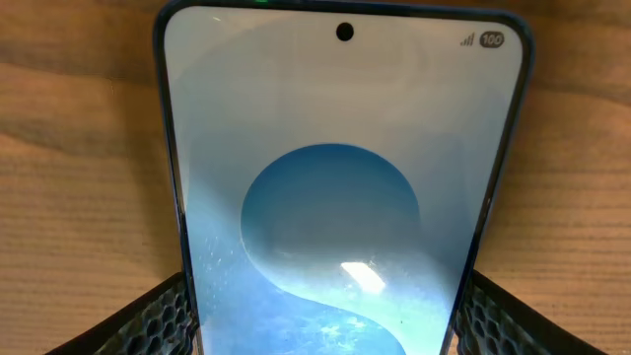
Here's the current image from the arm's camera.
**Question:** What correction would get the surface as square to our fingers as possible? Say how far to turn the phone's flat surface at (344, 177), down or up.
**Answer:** Turn it 3 deg down

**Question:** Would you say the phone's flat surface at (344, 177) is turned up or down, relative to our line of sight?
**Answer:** Down

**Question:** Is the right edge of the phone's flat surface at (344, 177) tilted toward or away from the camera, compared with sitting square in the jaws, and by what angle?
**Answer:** 0 deg

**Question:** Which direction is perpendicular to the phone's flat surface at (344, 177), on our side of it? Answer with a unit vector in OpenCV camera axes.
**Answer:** x=-0.01, y=0.39, z=-0.92

